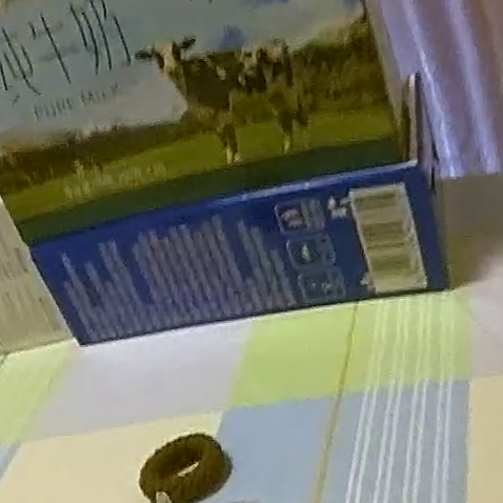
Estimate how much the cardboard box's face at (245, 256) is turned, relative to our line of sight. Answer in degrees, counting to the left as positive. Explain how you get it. Normal (right, down, forward): [-0.18, 0.46, -0.87]
Result: 12
